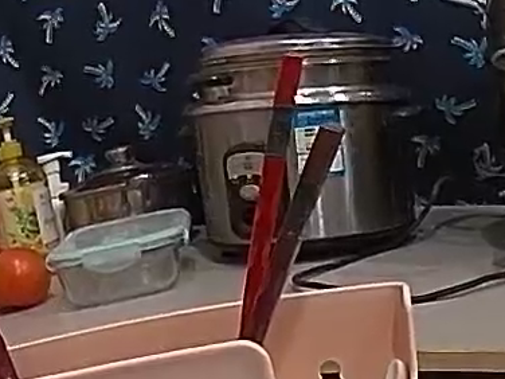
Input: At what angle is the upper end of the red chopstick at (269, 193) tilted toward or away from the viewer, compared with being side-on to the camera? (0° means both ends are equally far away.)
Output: 1 deg toward
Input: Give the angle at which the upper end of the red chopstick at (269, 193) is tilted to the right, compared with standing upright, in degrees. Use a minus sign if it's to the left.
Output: 17
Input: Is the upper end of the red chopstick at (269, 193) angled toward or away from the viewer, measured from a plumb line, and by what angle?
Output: 5 deg away
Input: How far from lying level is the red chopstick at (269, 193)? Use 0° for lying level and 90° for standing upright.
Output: 72 deg
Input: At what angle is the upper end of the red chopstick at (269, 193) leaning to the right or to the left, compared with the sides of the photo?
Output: 10 deg right
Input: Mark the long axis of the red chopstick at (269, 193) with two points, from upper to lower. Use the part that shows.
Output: (295, 54) and (247, 334)
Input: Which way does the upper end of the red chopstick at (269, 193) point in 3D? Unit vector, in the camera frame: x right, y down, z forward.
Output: [0.14, -0.99, -0.01]
